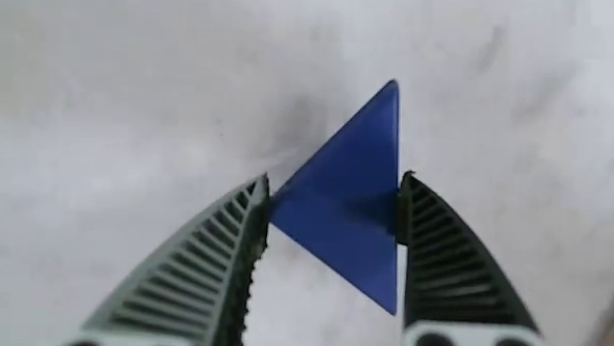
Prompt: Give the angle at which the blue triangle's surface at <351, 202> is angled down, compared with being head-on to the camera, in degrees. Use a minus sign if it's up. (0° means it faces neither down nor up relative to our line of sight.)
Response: 28

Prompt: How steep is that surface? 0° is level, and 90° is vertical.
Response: 4°

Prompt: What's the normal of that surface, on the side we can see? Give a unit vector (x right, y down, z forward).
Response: x=-0.01, y=0.42, z=-0.91

